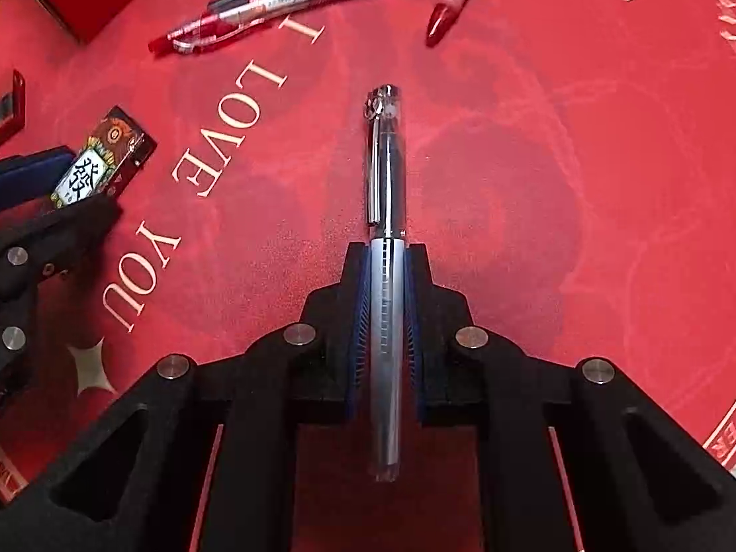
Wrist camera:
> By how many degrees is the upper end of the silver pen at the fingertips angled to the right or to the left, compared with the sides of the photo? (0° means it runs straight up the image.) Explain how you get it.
Ends: upper <386, 85>; lower <387, 481>
Result: 0°
